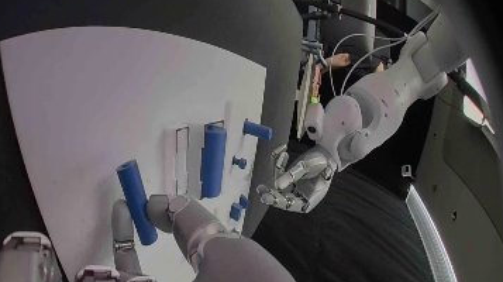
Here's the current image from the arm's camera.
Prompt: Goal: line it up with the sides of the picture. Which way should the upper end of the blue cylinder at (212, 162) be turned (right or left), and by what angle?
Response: turn it left by 4°

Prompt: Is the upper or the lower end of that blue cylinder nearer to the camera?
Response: the upper end

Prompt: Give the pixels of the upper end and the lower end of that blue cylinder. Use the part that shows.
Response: (215, 125) and (210, 199)

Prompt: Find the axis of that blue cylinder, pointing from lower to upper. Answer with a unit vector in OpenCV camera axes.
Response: [0.17, -0.95, -0.26]

